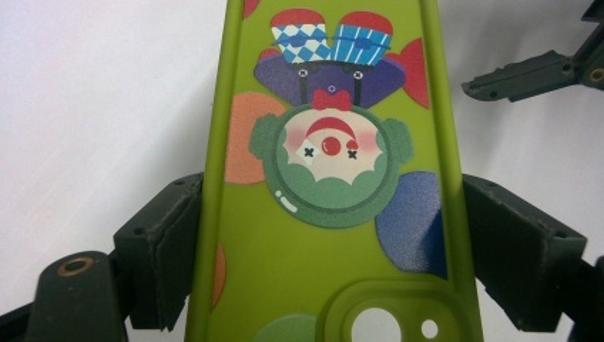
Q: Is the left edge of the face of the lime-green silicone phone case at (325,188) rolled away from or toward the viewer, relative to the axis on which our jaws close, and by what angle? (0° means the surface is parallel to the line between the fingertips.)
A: Toward by 2 degrees.
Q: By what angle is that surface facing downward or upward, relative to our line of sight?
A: Up by 15 degrees.
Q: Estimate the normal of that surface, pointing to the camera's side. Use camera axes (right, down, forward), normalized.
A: x=0.03, y=-0.31, z=-0.95
